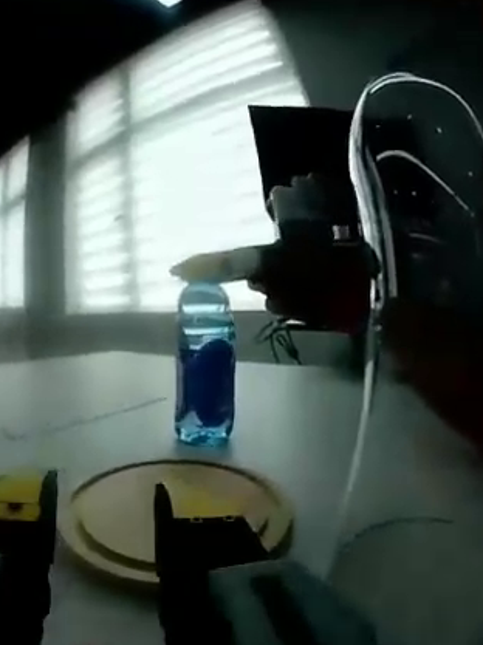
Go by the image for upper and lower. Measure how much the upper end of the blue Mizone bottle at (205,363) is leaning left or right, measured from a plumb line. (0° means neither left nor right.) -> 0°.
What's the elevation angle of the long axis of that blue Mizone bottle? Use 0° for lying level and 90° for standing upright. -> 83°.
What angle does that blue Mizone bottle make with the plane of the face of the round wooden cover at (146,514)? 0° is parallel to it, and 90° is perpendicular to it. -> 83°.
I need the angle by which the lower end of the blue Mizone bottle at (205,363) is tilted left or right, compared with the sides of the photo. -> 0°.
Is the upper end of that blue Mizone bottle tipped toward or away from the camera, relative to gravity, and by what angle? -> 7° away.
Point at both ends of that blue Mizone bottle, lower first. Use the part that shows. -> (203,444) and (203,282)
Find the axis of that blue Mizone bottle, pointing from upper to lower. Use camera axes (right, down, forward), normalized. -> x=0.02, y=1.00, z=-0.09
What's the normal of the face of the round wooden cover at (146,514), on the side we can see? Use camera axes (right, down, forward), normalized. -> x=0.00, y=-1.00, z=-0.03
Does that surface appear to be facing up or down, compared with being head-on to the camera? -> Up.
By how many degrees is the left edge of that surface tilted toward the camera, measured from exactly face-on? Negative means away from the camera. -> 1
